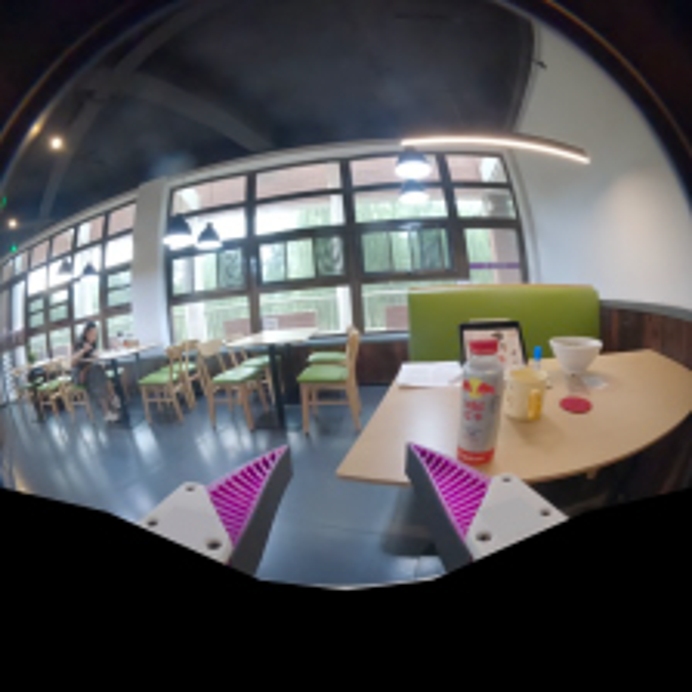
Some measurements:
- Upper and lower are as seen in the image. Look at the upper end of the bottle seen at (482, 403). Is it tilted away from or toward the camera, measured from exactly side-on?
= toward
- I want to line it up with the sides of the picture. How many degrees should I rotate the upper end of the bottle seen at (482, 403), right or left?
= turn it 5° left
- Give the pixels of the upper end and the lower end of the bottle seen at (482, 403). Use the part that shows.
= (484, 341) and (474, 465)
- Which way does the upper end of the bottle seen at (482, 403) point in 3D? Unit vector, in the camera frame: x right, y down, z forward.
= (-0.03, -1.00, -0.07)
